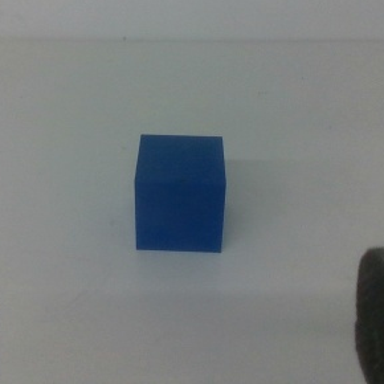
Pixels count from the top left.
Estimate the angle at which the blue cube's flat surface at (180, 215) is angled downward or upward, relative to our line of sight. 43° downward
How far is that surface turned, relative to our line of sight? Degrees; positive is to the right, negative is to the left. -3
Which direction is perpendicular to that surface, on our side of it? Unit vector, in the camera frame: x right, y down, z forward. (-0.03, 0.65, -0.76)
